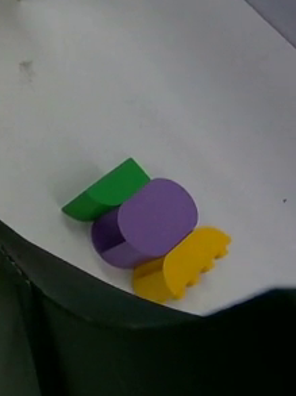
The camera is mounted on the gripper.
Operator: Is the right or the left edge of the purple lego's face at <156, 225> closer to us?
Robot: The left edge
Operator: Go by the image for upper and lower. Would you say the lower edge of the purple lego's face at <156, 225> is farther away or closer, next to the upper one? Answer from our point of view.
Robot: Closer
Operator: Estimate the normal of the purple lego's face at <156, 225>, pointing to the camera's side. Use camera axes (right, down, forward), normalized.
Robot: [0.56, -0.37, -0.74]
